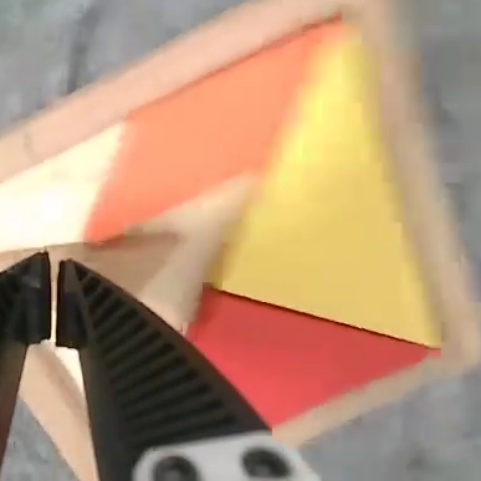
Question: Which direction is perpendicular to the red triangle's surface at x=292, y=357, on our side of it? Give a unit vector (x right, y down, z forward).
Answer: x=0.30, y=0.40, z=-0.87

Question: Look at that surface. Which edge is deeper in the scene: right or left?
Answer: The right edge

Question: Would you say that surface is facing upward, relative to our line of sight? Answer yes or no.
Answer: No

